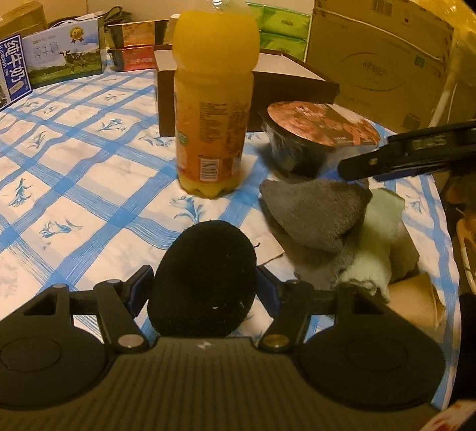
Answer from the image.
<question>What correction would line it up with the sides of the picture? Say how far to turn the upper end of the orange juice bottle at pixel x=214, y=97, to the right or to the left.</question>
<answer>turn it to the left by 4°</answer>
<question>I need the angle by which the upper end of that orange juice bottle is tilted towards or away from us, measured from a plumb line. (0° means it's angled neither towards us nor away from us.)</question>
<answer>away from us by 3°</answer>
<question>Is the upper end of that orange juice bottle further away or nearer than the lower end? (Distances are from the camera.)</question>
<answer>nearer</answer>
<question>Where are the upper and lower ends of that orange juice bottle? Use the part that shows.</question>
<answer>x=220, y=0 and x=206, y=198</answer>
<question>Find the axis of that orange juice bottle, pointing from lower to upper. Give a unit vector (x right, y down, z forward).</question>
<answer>x=0.14, y=-0.69, z=-0.71</answer>
